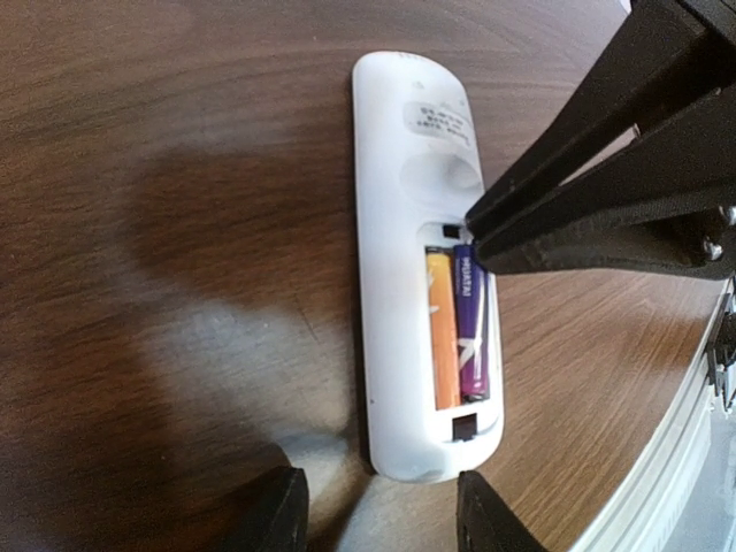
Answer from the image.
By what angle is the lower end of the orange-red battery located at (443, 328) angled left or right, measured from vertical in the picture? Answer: 4 degrees right
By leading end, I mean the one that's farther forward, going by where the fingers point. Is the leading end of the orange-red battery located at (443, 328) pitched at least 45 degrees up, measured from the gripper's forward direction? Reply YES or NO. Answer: YES
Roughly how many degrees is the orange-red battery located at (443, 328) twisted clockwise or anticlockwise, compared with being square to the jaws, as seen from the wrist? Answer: 4 degrees anticlockwise
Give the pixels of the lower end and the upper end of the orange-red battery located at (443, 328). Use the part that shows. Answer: (448, 408) and (437, 248)
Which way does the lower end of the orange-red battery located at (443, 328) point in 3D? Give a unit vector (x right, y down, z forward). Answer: x=0.05, y=0.98, z=-0.17
